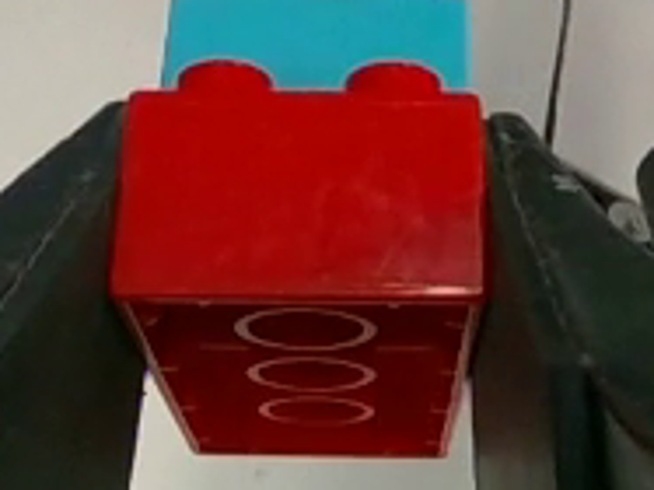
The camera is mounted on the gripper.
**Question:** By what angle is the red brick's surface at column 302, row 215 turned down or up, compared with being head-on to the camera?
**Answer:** 14° up.

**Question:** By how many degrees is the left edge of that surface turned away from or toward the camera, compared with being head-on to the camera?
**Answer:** 4° away from the camera.

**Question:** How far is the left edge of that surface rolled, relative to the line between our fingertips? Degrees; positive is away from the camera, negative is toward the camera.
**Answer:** 2

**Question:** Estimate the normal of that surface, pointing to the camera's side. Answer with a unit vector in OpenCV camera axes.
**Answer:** x=-0.05, y=-0.22, z=-0.98

